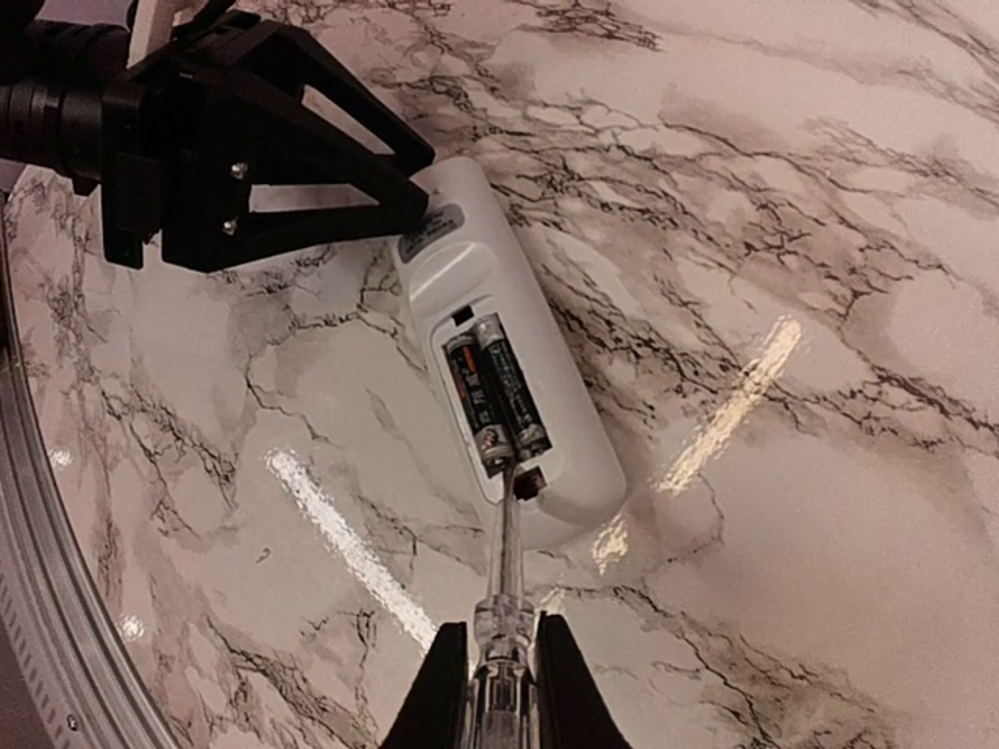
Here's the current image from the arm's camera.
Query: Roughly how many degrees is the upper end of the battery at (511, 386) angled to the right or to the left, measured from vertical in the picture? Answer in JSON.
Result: {"direction": "left", "degrees": 21}
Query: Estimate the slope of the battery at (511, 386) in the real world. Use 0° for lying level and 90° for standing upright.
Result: 1°
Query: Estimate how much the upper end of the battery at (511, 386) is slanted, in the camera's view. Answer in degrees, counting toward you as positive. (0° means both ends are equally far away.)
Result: -20
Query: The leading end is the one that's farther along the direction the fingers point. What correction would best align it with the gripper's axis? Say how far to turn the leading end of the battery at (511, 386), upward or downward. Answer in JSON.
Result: {"turn": "down", "degrees": 40}
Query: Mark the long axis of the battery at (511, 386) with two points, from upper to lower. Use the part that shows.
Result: (485, 317) and (537, 455)
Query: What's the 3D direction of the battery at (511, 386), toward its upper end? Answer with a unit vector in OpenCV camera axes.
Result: [-0.32, -0.87, 0.37]
